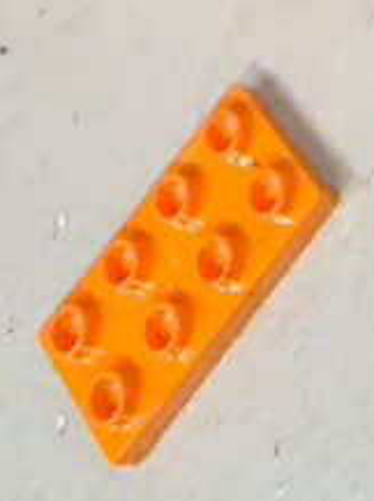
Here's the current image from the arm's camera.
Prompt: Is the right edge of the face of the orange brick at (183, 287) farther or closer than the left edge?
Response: Closer.

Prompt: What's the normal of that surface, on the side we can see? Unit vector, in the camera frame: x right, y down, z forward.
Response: [-0.46, -0.08, -0.88]

